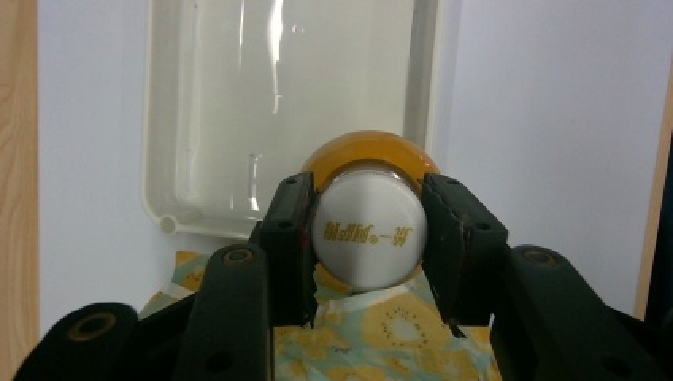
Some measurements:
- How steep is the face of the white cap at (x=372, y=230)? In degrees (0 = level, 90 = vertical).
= 5°
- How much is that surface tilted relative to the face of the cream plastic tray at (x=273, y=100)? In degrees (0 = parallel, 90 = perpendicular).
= 5°
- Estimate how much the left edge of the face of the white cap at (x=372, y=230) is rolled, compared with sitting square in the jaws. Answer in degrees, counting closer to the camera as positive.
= -2
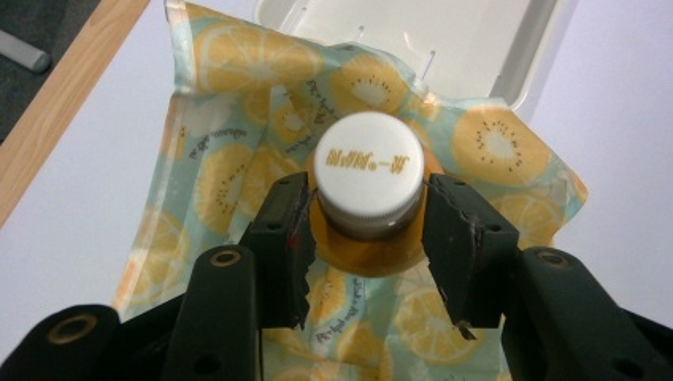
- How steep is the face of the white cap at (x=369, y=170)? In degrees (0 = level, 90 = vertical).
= 2°
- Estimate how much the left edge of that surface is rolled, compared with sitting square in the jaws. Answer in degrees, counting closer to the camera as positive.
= -5
